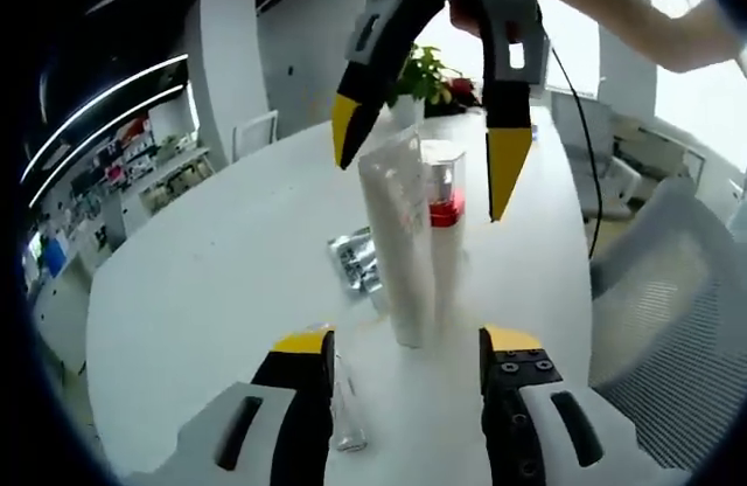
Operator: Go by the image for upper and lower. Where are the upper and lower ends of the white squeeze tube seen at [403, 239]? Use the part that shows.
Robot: [390, 130] and [415, 348]
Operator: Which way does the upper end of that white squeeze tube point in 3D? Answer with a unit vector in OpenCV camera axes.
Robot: (-0.16, -0.82, -0.56)
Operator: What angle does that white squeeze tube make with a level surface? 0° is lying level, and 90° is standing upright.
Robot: 85°
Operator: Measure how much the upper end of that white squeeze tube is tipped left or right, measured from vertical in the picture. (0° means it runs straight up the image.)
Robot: 6° left
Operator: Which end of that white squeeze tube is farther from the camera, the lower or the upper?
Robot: The lower end
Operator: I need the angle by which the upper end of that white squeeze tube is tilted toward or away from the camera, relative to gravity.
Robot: 5° away from the camera
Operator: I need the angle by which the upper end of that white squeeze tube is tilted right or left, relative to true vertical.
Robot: 0°
